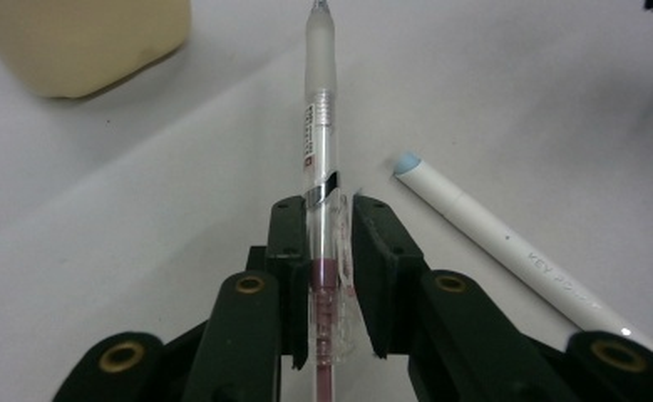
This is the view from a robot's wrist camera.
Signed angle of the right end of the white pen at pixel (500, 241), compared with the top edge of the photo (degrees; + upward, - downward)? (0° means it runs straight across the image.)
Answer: -39
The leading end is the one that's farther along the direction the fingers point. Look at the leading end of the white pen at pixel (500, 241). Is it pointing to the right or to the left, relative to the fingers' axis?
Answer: Left.
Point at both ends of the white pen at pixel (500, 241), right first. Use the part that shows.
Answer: (643, 357) and (399, 157)
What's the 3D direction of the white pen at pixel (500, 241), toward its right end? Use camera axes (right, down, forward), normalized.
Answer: x=0.71, y=0.66, z=-0.23
